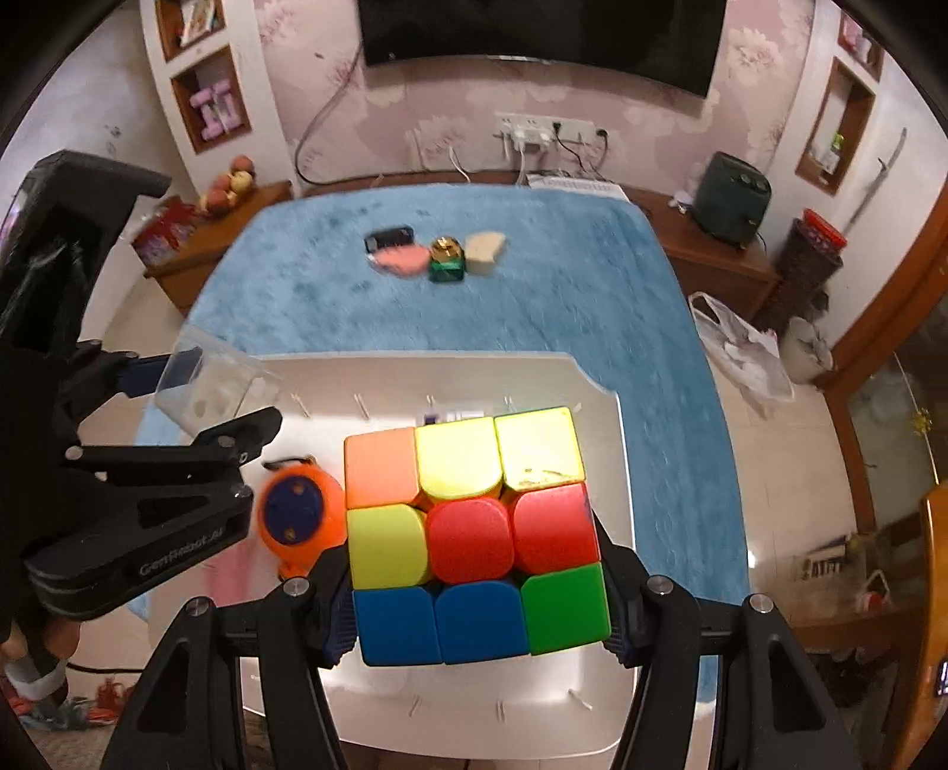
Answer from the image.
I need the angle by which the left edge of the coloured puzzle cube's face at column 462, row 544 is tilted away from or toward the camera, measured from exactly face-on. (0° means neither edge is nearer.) 5° away.
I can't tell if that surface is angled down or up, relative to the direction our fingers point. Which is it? Up.
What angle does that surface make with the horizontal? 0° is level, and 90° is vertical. 6°.
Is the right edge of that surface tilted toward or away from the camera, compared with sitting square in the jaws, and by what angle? 3° toward.
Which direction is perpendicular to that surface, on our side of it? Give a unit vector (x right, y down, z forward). [-0.06, -0.44, -0.89]
